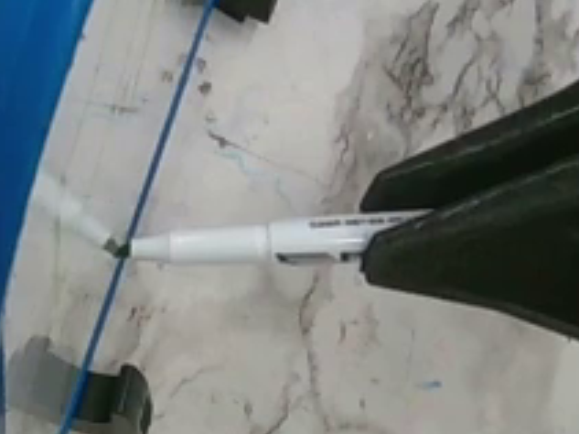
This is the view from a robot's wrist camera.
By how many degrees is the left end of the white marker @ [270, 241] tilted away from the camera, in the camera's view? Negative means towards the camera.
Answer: -1
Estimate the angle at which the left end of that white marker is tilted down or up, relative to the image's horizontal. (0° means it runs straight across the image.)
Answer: down by 5 degrees
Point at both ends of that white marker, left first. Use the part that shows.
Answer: [127, 253] and [422, 229]
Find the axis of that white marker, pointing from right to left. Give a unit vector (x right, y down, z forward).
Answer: [-1.00, 0.08, -0.04]
